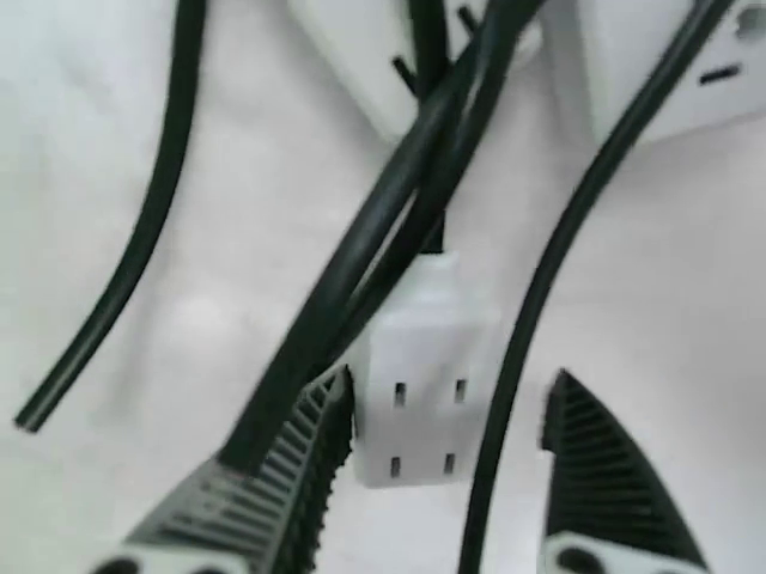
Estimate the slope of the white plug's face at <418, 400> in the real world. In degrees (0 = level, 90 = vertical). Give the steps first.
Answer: Normal (right, down, forward): [0.03, 0.41, -0.91]
Up: [0.00, 0.42, -0.91]
Result: 2 degrees
